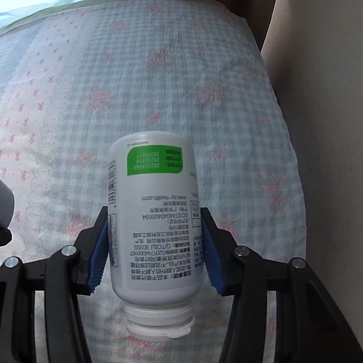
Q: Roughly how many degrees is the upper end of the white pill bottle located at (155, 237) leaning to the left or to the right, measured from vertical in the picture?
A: 5 degrees to the left
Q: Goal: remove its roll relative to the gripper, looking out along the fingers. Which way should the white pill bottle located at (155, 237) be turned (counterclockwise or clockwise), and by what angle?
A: turn it 6 degrees clockwise
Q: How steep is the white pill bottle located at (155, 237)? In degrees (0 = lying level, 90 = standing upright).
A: 3 degrees
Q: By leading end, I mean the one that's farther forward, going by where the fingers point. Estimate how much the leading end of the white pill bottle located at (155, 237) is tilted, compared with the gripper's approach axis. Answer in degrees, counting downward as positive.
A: -58
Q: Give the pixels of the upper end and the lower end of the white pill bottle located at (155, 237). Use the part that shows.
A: (146, 131) and (165, 340)
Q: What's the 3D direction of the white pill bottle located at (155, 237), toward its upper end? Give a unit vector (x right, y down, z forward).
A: [-0.12, -0.97, 0.19]
